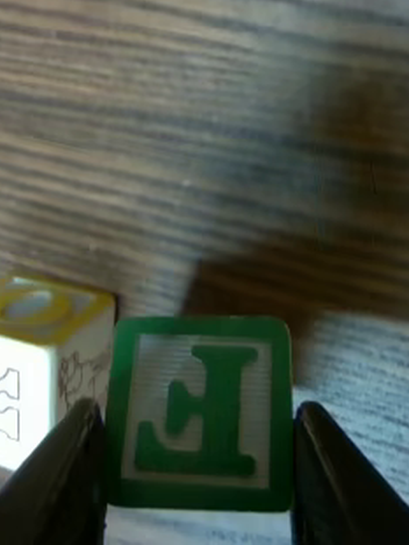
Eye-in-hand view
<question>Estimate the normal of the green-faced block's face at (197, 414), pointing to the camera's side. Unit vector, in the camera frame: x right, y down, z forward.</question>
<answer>(-0.08, -0.36, -0.93)</answer>
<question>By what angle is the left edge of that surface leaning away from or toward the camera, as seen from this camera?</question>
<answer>Away by 5°.</answer>
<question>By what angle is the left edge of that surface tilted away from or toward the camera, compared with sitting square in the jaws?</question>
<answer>Away by 5°.</answer>
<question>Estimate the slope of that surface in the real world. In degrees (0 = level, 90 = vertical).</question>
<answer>41°.</answer>
